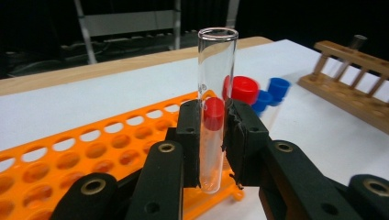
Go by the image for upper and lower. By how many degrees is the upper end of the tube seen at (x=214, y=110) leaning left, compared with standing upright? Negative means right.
7

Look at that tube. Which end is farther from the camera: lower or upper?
The lower end.

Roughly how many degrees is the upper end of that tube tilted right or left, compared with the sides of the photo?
Right by 3 degrees.

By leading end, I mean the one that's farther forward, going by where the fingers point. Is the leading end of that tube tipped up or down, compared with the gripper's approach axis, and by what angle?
Down by 74 degrees.

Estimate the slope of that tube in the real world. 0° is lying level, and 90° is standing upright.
82 degrees.

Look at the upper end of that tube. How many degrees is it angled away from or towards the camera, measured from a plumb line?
Away from the camera by 5 degrees.

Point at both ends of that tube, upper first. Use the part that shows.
(x=217, y=27) and (x=210, y=193)

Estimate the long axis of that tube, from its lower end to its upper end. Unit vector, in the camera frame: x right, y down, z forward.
x=-0.01, y=-0.84, z=-0.55

